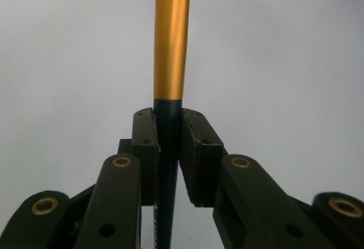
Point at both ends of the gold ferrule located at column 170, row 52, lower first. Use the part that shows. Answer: column 168, row 99 and column 173, row 0
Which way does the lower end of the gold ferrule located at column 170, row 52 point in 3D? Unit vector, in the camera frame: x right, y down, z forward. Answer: (-0.06, 0.93, 0.36)
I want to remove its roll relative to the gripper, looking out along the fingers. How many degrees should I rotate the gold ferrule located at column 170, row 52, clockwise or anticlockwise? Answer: 0°
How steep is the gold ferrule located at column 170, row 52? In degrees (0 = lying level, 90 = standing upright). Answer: 38°
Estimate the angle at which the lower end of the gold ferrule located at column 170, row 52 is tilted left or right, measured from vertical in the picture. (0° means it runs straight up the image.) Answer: 2° left
